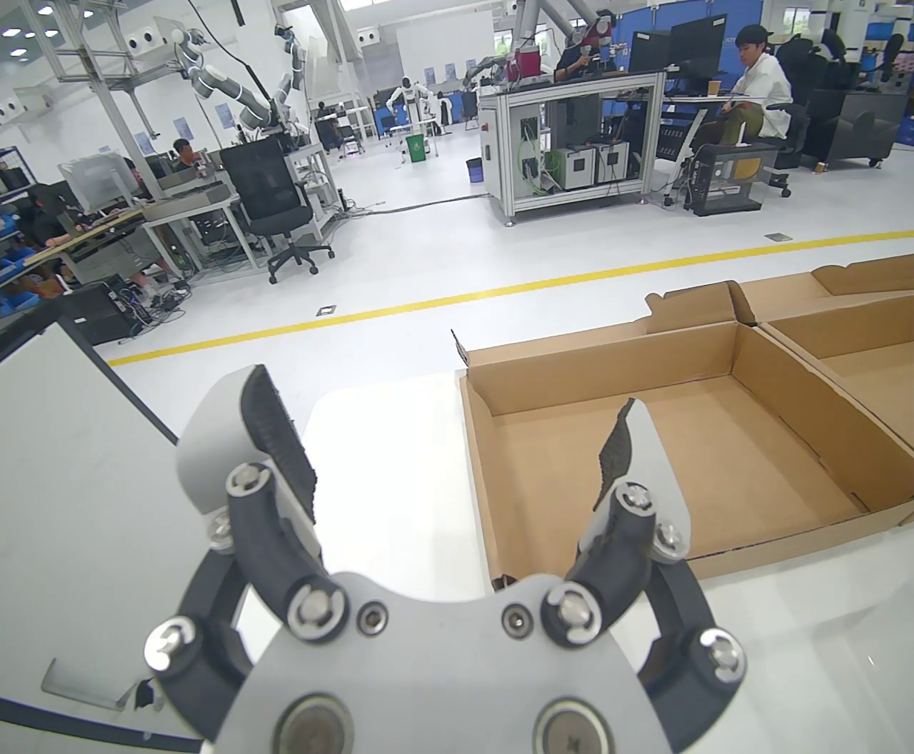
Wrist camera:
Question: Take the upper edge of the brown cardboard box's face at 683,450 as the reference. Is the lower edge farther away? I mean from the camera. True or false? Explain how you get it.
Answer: Normal (right, down, forward): [-0.16, -0.77, -0.62]
Result: false

